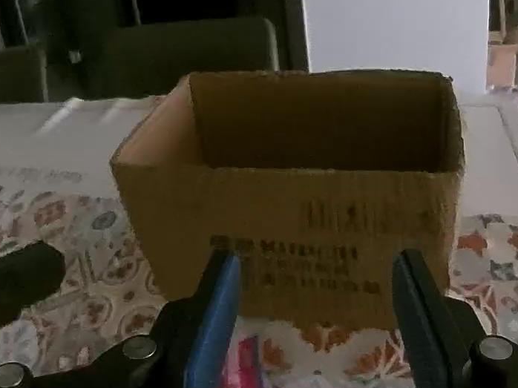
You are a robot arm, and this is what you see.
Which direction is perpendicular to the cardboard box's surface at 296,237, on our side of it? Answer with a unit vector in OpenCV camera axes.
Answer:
[-0.29, 0.63, -0.73]
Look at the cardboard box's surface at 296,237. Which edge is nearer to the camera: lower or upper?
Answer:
upper
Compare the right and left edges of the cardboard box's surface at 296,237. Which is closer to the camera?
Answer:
right
